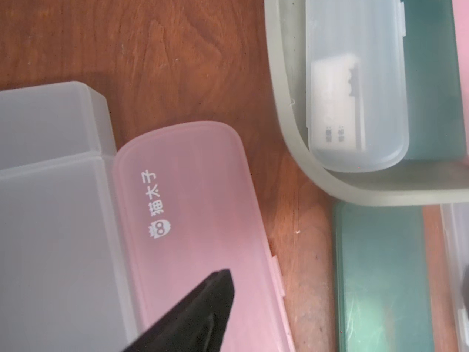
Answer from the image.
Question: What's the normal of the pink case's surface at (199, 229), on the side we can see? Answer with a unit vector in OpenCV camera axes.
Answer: x=-0.06, y=-0.06, z=-1.00

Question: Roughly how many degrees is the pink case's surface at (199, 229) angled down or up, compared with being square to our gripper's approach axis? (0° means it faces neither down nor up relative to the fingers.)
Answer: up by 39 degrees

